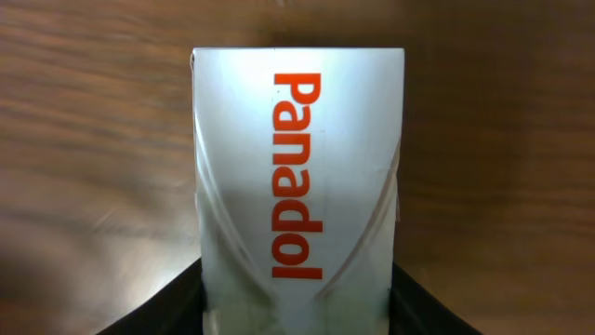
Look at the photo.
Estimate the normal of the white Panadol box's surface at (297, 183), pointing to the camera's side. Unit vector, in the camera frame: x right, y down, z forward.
(-0.06, 0.09, -0.99)
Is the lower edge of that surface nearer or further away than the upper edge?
further away
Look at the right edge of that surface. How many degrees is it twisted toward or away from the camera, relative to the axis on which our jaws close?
toward the camera by 4°
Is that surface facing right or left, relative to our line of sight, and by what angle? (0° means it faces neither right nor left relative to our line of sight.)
left by 3°
